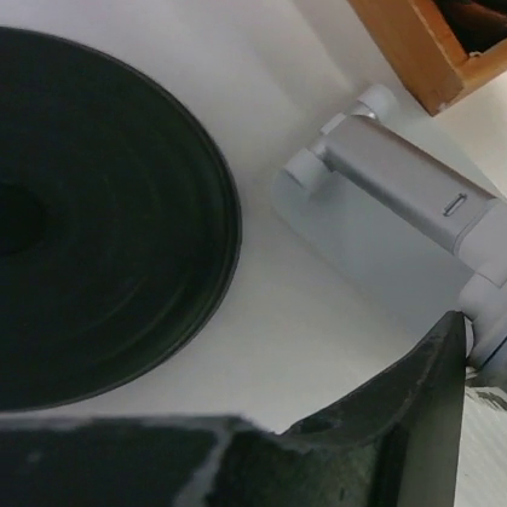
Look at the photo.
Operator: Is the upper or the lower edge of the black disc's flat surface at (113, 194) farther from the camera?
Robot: Upper.
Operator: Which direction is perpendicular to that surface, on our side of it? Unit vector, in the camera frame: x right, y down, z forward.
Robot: [0.05, -0.07, -1.00]
